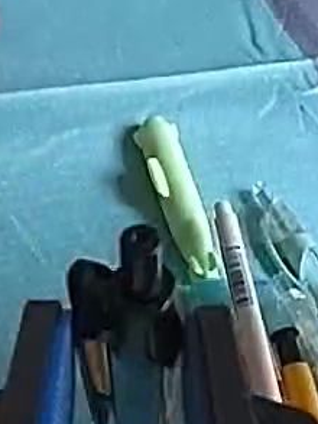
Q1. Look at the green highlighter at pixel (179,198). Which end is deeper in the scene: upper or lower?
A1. the upper end

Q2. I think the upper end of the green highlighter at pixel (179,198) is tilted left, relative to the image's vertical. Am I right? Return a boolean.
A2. true

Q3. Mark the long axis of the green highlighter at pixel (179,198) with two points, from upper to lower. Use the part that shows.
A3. (148,117) and (209,279)

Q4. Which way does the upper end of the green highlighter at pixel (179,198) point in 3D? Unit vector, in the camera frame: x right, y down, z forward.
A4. x=-0.29, y=-0.82, z=0.49

